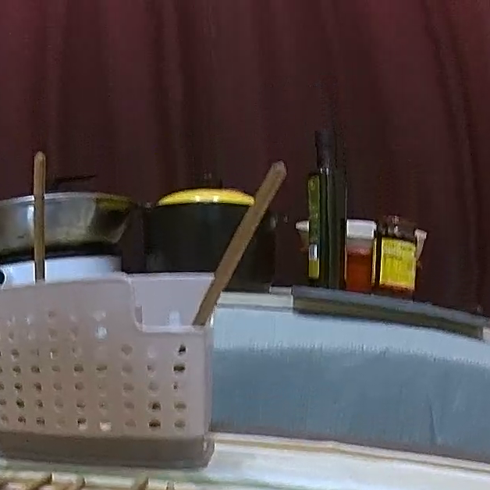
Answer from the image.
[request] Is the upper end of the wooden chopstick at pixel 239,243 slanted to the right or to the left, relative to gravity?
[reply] to the right
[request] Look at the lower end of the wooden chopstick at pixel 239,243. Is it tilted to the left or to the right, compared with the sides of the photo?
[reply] to the left
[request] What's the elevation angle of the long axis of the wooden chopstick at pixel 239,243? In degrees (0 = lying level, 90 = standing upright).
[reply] 55 degrees
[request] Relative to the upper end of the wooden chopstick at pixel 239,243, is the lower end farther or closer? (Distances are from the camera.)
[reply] farther
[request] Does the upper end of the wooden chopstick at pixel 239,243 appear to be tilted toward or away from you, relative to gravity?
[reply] toward me
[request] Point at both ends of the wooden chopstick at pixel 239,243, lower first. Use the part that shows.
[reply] 196,326 and 283,162
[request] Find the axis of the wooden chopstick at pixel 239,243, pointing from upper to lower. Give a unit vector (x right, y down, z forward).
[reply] (-0.44, 0.85, 0.31)
